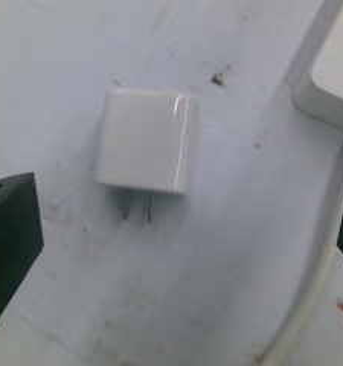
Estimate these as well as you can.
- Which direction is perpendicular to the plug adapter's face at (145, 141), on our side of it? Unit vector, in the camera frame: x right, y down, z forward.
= (-0.10, -0.09, -0.99)
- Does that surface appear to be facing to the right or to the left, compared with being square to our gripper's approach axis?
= To the left.
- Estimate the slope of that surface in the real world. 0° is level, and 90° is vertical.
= 3°.
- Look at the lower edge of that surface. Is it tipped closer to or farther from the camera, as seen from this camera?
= Closer to the camera.
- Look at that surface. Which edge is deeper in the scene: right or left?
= The left edge.
